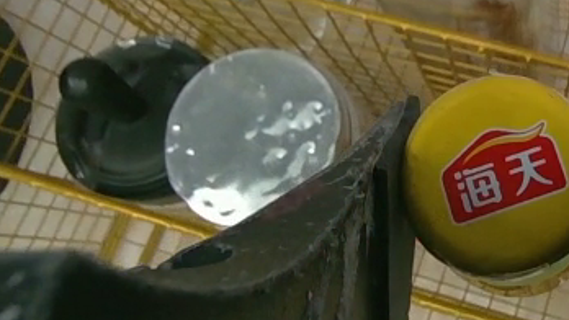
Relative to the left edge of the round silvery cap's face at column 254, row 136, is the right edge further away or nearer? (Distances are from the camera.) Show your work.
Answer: Normal (right, down, forward): x=-0.34, y=-0.16, z=-0.93
Result: Nearer
